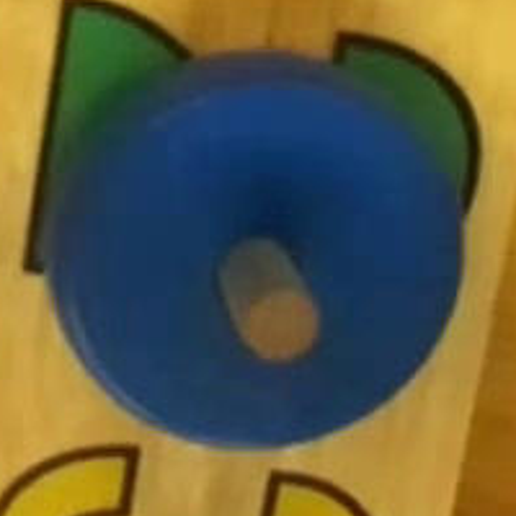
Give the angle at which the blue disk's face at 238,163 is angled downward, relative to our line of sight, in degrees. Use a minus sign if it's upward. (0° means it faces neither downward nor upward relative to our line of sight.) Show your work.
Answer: Normal (right, down, forward): x=0.13, y=0.33, z=-0.93
Result: 17
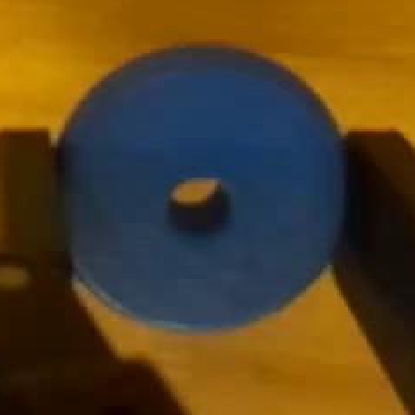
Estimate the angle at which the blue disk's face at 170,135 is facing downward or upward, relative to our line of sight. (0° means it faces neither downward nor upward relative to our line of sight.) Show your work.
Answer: Normal (right, down, forward): x=0.11, y=0.16, z=-0.98
Result: 6 degrees down
